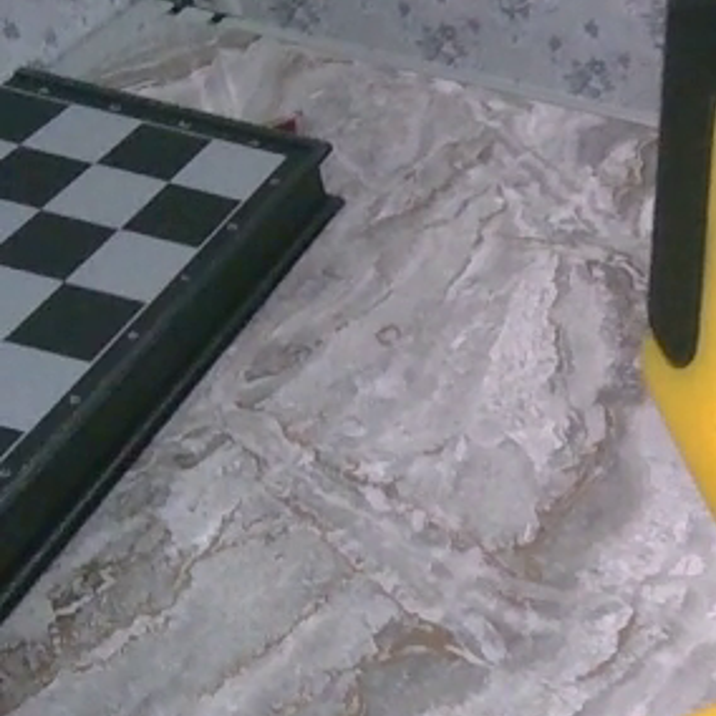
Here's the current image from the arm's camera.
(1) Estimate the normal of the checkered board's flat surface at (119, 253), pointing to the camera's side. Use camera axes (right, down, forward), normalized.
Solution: x=-0.14, y=-0.66, z=-0.74
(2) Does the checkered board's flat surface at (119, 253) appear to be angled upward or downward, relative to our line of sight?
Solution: up
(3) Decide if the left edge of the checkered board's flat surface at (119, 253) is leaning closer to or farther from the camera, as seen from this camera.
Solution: farther
